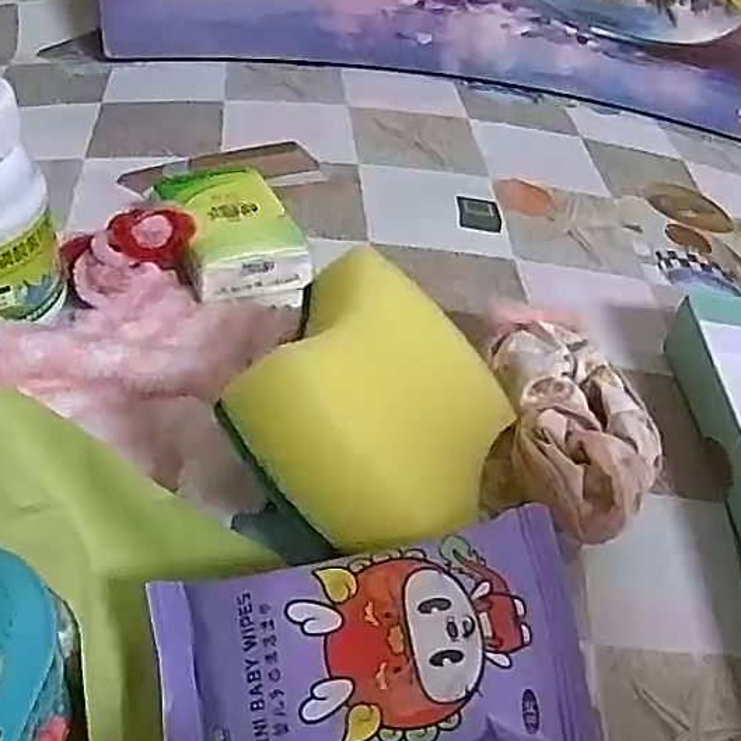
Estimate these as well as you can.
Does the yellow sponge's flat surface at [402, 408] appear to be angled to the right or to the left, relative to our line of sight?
right
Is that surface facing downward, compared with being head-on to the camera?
no
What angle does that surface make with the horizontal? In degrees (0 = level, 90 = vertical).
34 deg
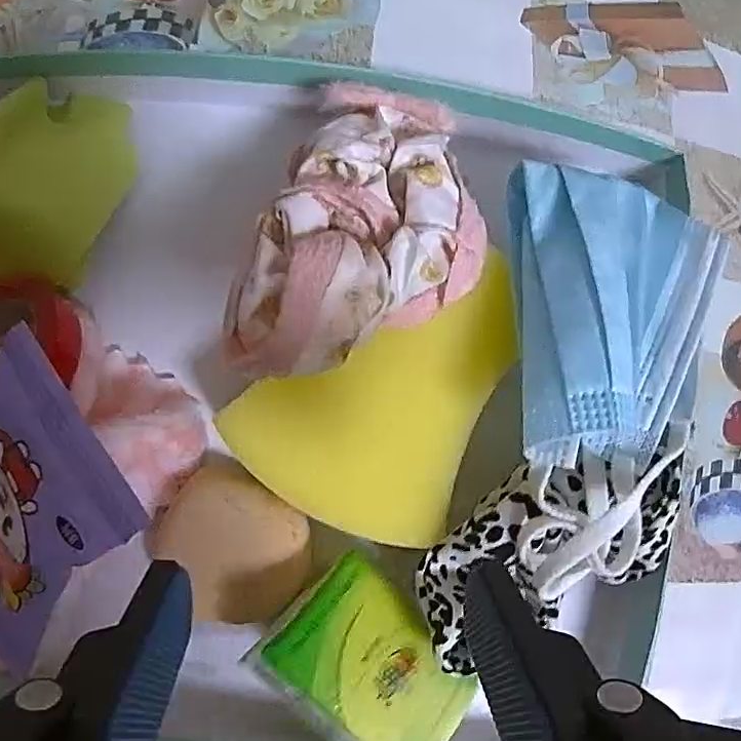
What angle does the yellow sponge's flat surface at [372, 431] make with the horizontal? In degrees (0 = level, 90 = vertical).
4 deg
